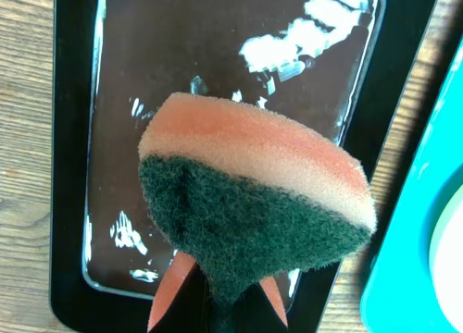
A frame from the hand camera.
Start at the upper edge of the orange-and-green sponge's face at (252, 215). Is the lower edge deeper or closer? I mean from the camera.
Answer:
deeper
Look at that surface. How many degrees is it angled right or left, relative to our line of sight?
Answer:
10° left
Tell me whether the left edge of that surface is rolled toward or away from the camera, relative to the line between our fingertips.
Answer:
away
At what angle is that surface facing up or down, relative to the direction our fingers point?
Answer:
5° down
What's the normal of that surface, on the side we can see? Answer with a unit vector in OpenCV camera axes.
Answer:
x=-0.18, y=0.51, z=-0.84
